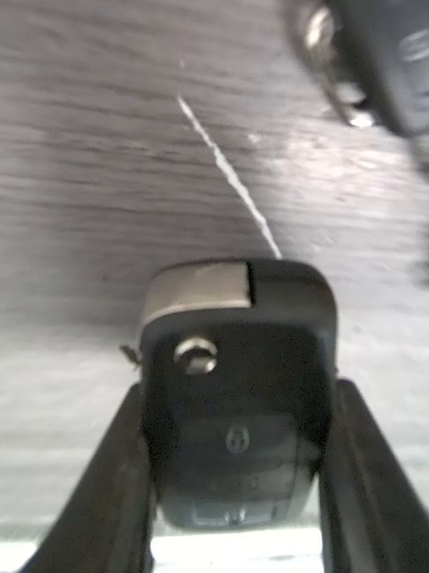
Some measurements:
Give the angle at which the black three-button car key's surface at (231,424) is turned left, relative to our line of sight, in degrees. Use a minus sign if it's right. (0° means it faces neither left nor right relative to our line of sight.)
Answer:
-5
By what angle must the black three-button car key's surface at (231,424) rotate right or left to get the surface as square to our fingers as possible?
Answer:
turn it 4° left
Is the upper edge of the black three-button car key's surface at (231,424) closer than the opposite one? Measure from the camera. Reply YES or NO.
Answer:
YES
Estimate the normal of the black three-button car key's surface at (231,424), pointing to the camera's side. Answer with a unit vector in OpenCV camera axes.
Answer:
(0.03, 0.53, -0.85)
